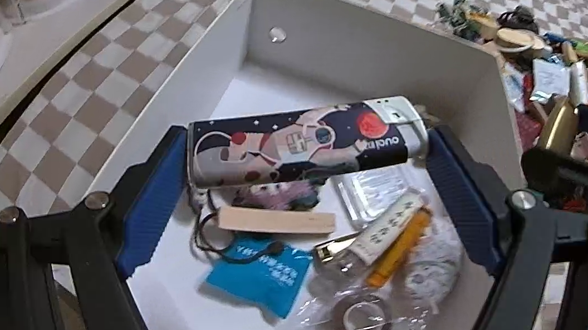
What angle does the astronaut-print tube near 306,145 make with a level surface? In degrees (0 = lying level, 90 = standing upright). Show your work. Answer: Ends: right 424,124; left 187,157
Axis, left to right (right, down, forward): x=0.99, y=-0.14, z=0.04
Up: x=0.14, y=-0.46, z=-0.88
Result: 9 deg
